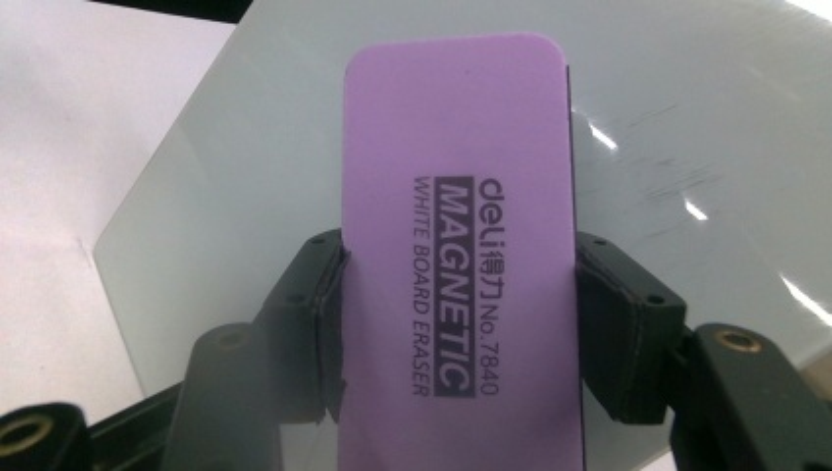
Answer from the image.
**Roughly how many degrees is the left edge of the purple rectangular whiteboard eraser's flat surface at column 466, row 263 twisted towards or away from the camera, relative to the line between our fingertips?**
Away by 10 deg

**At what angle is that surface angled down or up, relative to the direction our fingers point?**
Up by 21 deg

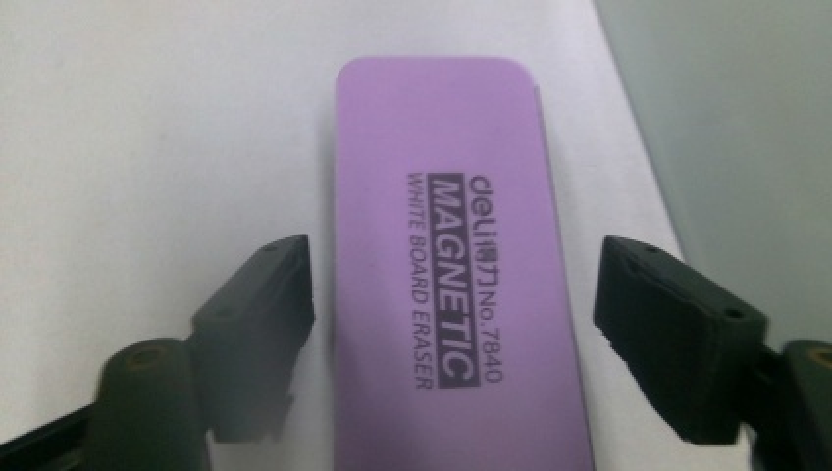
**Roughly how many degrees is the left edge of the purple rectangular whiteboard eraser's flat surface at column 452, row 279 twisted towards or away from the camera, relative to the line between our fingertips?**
Towards by 2 deg

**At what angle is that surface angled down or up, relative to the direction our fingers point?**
Up by 35 deg

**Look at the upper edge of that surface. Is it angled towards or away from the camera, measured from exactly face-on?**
Away

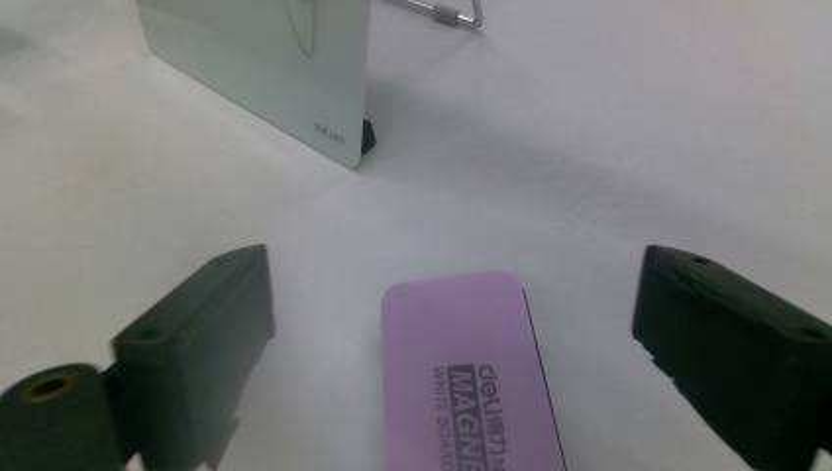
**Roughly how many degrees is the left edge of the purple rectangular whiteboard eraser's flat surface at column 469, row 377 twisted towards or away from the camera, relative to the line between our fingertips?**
Away by 7 deg

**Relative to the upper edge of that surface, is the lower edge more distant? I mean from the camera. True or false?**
False

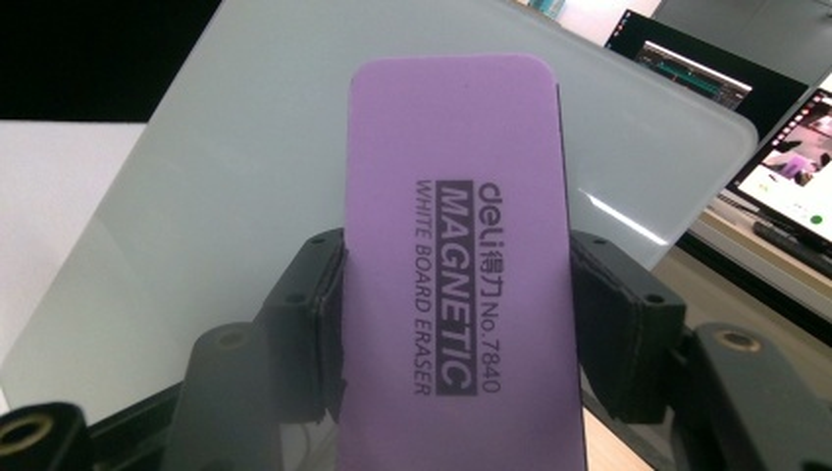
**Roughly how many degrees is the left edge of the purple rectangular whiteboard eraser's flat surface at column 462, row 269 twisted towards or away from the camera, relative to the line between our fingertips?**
Away by 6 deg

